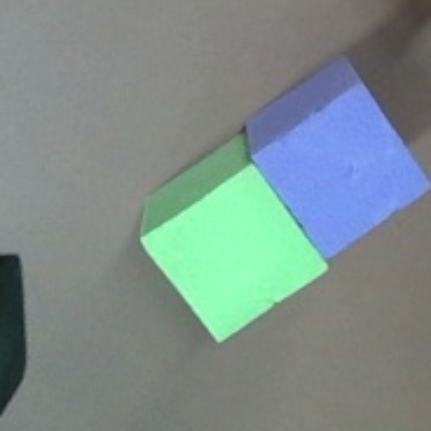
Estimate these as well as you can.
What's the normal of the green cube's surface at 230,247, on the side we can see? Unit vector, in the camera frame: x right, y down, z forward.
[-0.02, 0.34, -0.94]
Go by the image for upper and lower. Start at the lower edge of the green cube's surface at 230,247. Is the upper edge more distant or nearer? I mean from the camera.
Nearer.
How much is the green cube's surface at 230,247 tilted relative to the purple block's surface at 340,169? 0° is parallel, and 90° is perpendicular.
0 deg.
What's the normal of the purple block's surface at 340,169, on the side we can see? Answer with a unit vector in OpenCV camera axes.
[-0.02, 0.34, -0.94]
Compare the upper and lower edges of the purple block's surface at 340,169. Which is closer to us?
The upper edge.
